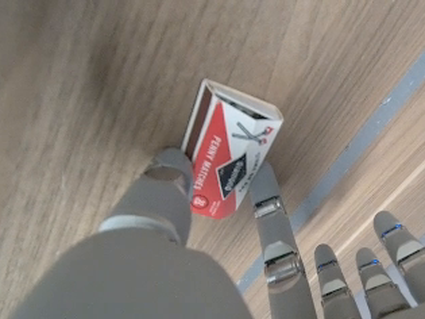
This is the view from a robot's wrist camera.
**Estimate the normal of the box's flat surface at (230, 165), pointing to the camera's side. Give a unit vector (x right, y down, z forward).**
x=0.26, y=0.56, z=-0.79

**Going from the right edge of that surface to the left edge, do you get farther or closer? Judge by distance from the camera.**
Closer.

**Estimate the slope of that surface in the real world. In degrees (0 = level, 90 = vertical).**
6°.

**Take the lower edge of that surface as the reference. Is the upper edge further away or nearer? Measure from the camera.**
Nearer.

